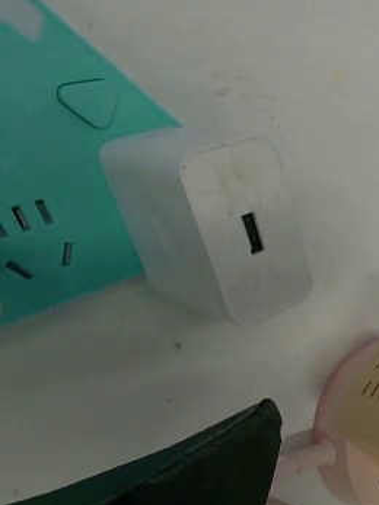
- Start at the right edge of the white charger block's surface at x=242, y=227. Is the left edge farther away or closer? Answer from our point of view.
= closer
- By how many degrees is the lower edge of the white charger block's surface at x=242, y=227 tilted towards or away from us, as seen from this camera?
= 7 degrees away
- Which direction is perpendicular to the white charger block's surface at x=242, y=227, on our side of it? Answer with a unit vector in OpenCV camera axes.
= [0.43, 0.14, -0.89]
